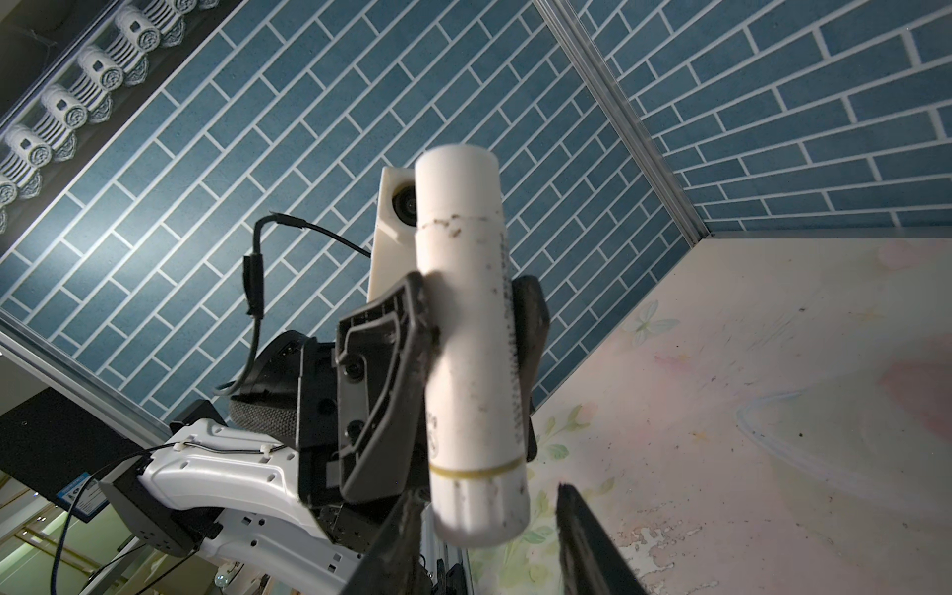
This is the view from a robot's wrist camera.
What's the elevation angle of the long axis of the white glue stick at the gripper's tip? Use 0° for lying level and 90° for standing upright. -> 46°
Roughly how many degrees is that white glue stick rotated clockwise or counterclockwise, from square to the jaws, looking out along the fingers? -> 6° counterclockwise
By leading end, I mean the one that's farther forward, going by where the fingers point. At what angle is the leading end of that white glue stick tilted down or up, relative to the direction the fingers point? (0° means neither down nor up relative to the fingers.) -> 58° up
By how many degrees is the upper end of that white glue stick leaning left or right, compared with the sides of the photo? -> 5° left
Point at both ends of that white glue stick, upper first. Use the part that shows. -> (454, 145) and (487, 546)
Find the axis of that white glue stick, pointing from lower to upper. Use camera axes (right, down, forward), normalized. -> x=-0.09, y=-0.99, z=0.13
